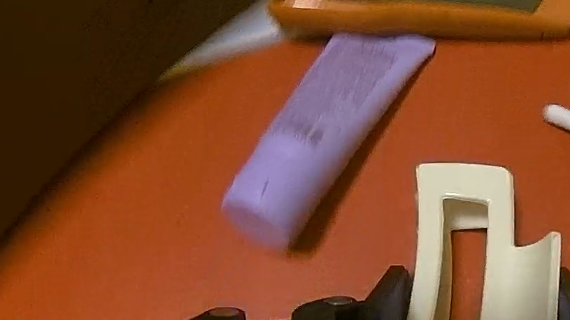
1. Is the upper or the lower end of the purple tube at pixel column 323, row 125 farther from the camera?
the upper end
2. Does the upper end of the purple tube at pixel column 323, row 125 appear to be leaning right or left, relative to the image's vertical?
right
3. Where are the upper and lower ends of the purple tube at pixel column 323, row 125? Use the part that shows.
column 405, row 18 and column 246, row 235
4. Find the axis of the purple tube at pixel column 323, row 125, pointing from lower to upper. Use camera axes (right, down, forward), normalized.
(0.51, -0.69, 0.51)
